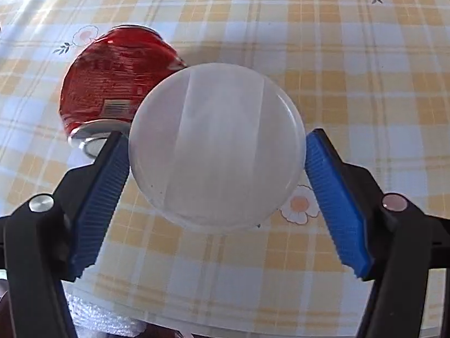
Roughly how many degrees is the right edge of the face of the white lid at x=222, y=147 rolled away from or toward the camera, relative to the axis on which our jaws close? 5 deg toward
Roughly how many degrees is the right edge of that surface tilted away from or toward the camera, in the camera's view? 4 deg toward
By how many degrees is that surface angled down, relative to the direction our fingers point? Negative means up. -40
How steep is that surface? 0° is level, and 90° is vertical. 17 deg
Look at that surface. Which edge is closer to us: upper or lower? Lower
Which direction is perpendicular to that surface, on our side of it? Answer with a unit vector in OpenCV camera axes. [-0.06, -0.10, -0.99]
